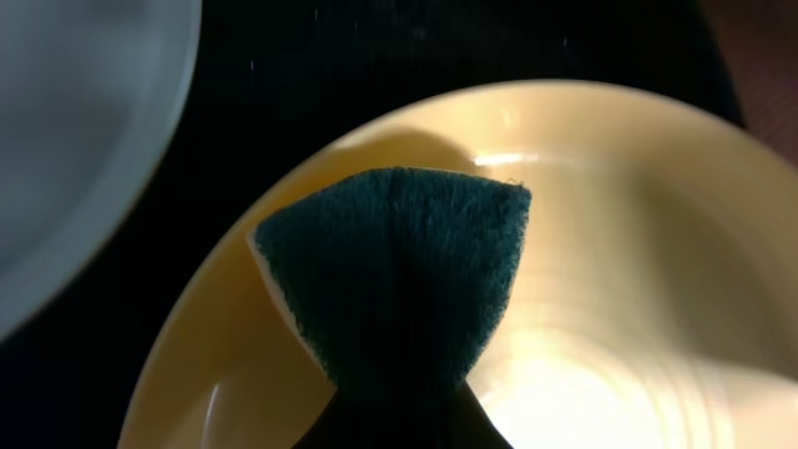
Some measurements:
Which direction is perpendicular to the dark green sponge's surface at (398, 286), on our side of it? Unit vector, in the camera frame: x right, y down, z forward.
x=0.01, y=-0.24, z=-0.97

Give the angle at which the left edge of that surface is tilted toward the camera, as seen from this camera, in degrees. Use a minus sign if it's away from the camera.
1

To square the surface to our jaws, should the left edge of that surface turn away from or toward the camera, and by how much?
Turn it away from the camera by 1°.

